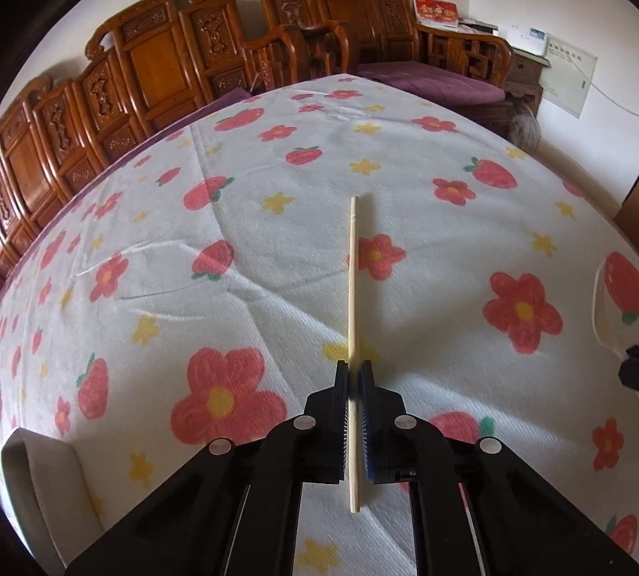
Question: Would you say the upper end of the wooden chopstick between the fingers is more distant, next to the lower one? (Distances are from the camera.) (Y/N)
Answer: Y

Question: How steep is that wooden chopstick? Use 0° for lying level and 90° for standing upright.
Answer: 1°.

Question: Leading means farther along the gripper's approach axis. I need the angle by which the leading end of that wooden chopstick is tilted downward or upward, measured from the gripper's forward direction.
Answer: 45° upward.

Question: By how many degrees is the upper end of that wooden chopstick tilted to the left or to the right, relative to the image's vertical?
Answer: 1° to the left.

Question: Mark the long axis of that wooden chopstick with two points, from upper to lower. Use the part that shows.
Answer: (352, 196) and (355, 512)

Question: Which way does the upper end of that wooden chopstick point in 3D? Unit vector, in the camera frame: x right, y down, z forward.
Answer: (0.06, -0.84, 0.54)

